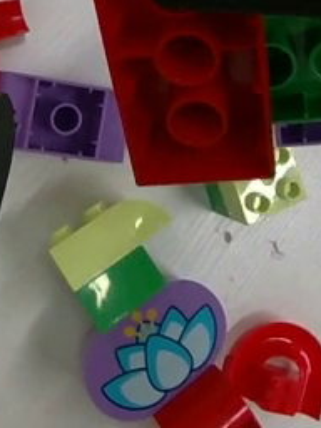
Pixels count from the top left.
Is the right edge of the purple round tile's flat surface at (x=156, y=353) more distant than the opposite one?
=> Yes
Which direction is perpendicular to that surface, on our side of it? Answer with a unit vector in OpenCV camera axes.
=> (0.16, -0.06, -0.99)
